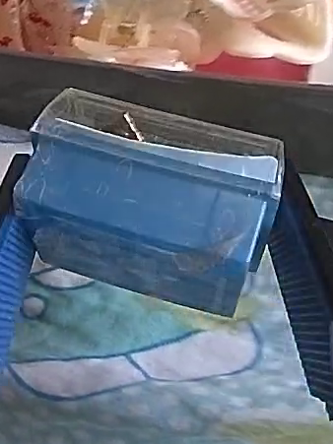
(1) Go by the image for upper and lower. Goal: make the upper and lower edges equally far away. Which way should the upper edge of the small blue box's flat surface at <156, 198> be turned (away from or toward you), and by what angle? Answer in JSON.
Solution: {"turn": "toward", "degrees": 18}
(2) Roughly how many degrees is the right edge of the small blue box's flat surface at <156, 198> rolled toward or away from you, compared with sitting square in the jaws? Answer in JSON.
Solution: {"direction": "toward", "degrees": 8}
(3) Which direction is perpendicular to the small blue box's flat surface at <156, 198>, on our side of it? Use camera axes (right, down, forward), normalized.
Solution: [-0.11, -0.26, -0.96]
